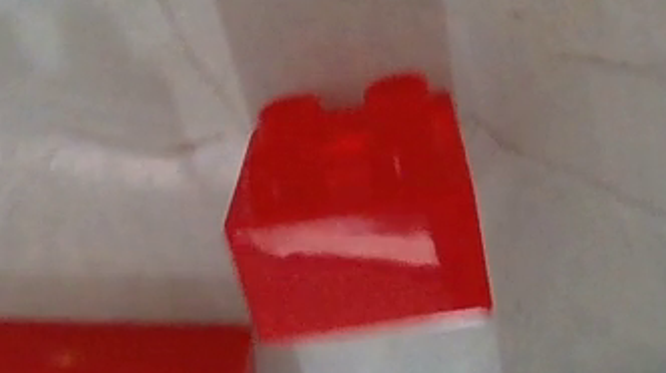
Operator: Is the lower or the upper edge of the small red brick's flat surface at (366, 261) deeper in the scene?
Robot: lower
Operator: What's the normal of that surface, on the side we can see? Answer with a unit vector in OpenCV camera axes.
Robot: [0.01, 0.45, -0.89]
